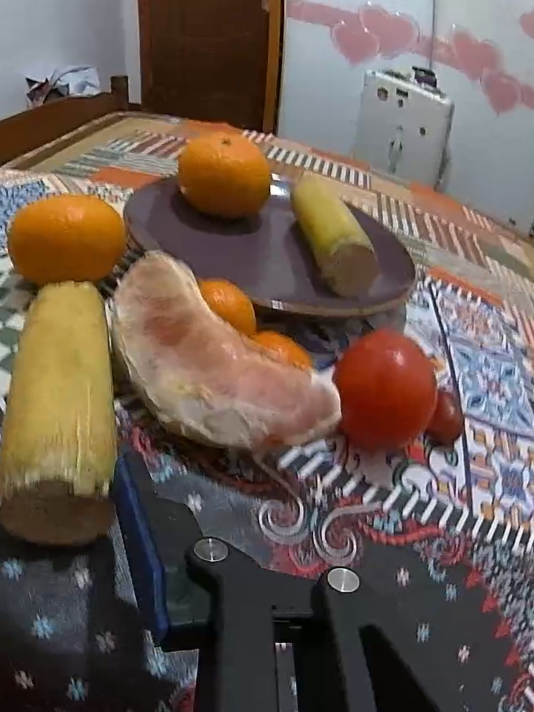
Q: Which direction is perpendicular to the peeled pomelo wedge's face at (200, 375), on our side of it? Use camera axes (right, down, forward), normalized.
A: x=-0.18, y=-0.32, z=-0.93
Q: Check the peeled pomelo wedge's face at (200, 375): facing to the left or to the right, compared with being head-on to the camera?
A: to the left
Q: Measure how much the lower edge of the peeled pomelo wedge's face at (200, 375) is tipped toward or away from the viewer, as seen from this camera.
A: 17 degrees toward the viewer
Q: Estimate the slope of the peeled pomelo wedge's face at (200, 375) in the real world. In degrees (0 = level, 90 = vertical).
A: 40 degrees
